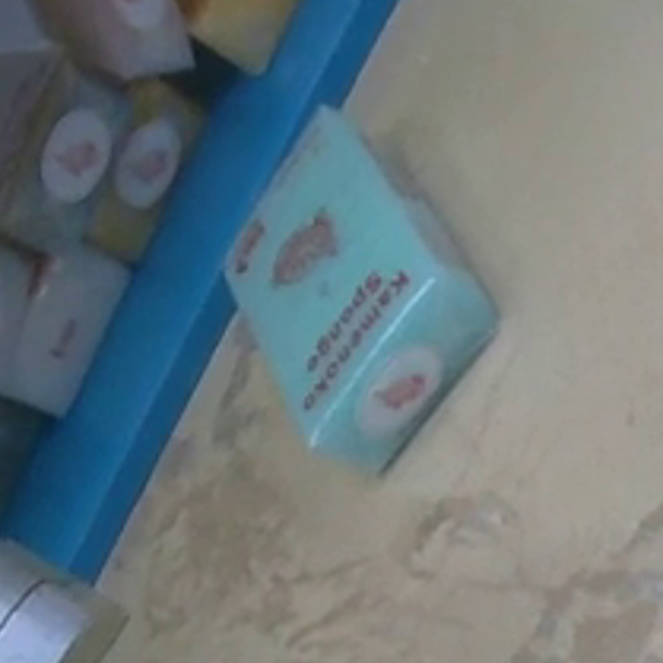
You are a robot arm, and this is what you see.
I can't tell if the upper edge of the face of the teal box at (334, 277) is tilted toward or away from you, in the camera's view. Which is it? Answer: Away.
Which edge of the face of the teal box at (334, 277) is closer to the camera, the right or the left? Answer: Right.
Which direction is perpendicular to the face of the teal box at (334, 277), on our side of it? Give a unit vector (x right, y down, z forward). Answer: [-0.78, -0.40, -0.49]
